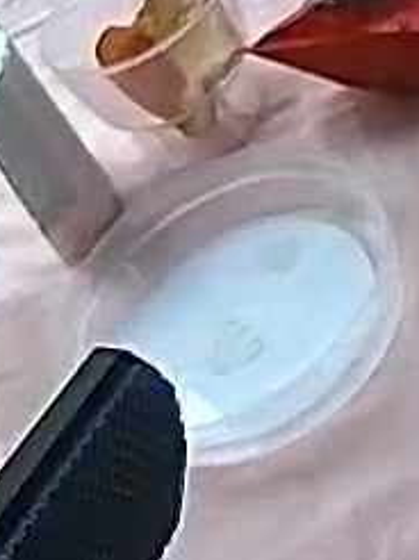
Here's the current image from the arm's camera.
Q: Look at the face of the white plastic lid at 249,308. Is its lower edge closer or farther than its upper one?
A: Closer
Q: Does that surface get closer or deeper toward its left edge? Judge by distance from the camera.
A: Deeper
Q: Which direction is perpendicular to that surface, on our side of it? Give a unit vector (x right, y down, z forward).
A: (-0.45, -0.63, -0.63)
